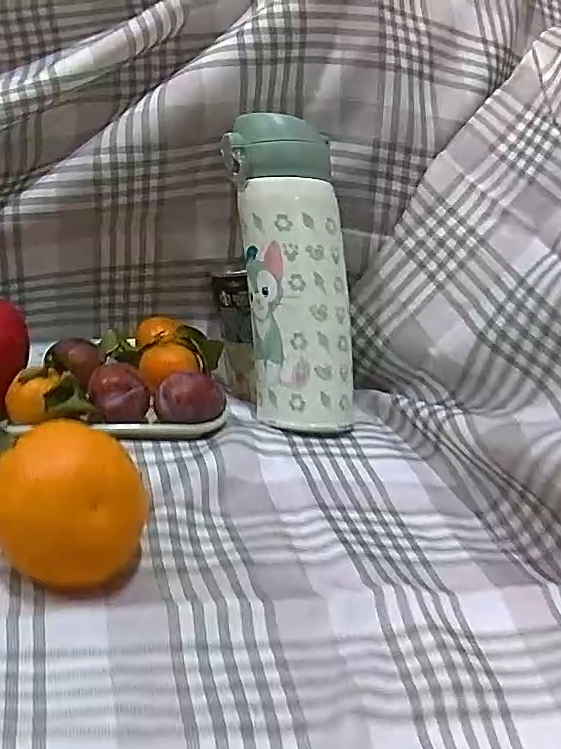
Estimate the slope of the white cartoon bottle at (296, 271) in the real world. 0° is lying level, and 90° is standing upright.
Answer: 70°.
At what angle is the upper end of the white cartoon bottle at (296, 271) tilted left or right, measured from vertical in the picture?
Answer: Left by 9°.
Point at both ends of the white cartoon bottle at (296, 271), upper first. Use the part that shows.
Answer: (262, 112) and (314, 432)
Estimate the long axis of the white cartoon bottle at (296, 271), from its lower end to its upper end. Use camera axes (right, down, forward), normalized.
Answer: [-0.06, -0.99, -0.08]
